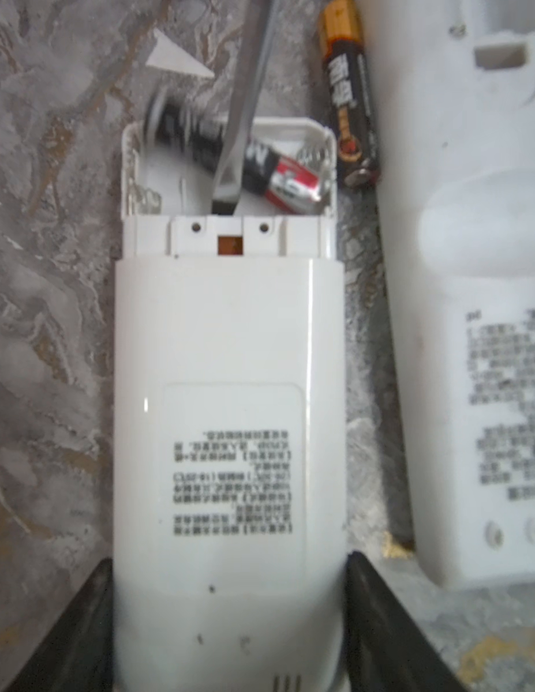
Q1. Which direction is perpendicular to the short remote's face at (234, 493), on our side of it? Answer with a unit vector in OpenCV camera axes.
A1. (0.14, -0.08, -0.99)

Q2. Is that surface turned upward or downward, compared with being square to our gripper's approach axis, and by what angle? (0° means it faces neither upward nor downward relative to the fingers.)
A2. Up by 30°.

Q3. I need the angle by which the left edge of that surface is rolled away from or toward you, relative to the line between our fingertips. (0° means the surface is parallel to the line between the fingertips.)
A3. Toward by 2°.

